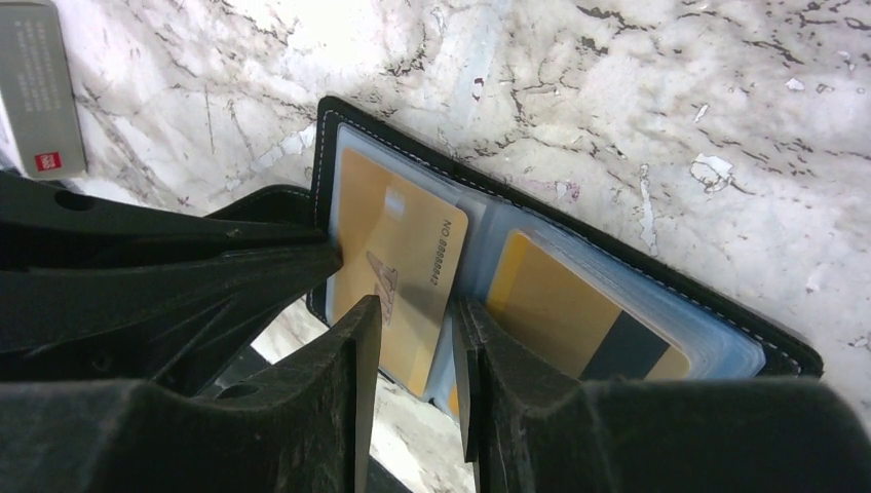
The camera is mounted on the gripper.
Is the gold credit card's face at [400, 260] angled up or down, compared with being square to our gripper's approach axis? Up
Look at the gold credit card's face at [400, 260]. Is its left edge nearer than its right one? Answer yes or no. No
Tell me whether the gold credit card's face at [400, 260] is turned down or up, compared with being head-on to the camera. Down
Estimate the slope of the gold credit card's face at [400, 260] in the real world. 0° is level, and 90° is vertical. 3°
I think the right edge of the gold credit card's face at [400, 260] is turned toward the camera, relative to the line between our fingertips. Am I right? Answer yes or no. Yes
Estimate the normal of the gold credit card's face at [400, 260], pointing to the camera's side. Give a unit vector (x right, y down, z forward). x=-0.59, y=0.35, z=-0.73
